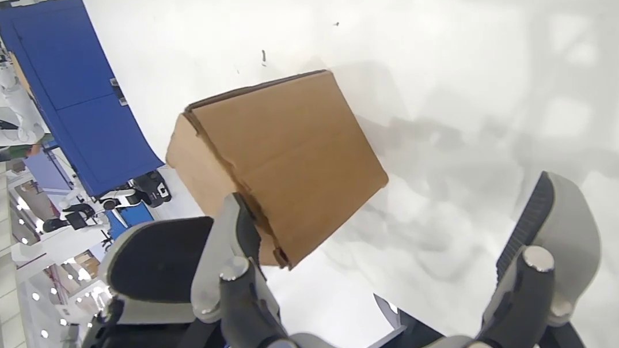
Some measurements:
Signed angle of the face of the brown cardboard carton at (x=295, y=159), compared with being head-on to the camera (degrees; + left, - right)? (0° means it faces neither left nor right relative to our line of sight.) -27
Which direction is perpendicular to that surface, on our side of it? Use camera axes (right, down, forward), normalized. (0.49, -0.15, -0.86)
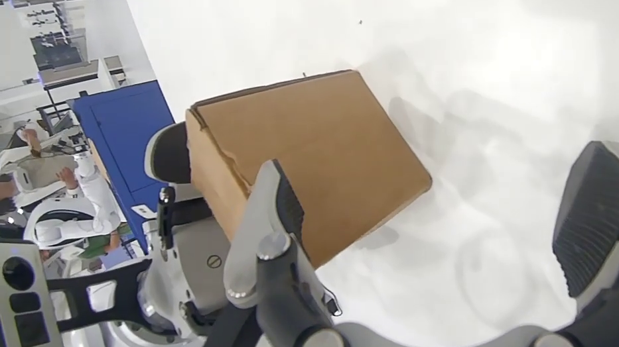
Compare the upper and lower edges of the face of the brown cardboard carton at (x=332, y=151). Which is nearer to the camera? lower
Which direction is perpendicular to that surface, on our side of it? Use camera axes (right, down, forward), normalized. (0.26, -0.35, -0.90)
